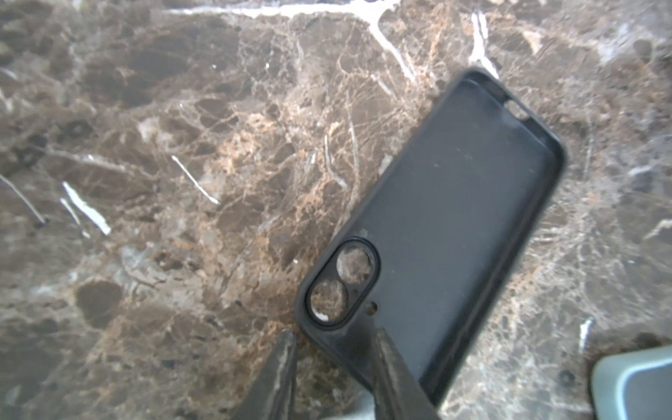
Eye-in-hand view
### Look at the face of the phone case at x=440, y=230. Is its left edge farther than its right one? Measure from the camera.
no

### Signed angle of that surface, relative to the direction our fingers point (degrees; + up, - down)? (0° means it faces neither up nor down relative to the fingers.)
35

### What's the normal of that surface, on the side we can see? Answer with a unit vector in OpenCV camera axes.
[0.15, -0.15, -0.98]

